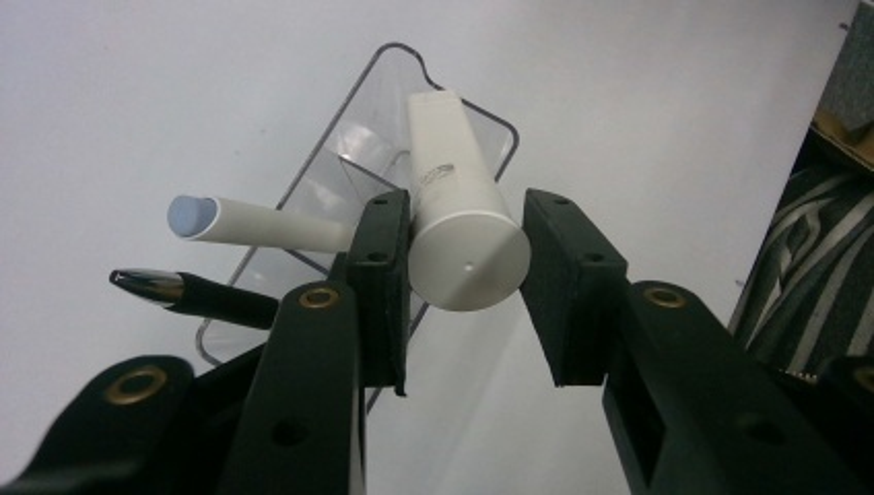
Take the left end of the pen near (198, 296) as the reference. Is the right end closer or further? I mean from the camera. Further.
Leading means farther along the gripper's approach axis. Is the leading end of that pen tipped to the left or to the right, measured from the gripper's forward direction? To the right.
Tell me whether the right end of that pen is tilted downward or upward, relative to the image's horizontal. Downward.
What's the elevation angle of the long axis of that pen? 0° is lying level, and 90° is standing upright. 58°.
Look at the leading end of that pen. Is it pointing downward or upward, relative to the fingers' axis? Downward.
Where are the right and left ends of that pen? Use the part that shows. (275, 315) and (110, 275)
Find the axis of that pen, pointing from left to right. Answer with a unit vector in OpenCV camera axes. (0.47, 0.30, 0.83)
